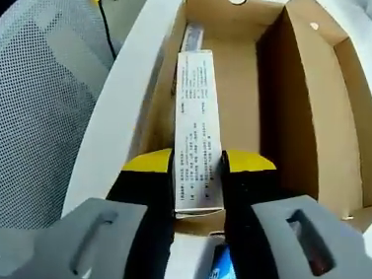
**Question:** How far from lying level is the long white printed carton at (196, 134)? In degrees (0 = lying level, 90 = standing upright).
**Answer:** 3°.

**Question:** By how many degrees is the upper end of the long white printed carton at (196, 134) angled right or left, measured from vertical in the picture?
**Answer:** Left by 2°.

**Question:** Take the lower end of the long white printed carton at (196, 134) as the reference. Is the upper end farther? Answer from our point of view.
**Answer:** Yes.

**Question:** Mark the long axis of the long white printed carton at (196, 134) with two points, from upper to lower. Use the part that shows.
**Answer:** (193, 51) and (200, 217)

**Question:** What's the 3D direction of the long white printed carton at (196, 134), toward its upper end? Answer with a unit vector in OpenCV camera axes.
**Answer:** x=-0.01, y=-0.94, z=0.35

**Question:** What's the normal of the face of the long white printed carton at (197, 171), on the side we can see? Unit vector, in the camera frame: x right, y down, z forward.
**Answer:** x=0.03, y=-0.39, z=-0.92

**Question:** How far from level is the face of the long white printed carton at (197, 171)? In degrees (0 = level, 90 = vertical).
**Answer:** 6°.

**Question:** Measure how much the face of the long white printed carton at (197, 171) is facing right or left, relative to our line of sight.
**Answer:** Right by 5°.

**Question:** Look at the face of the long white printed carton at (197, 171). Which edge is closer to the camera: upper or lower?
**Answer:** Lower.

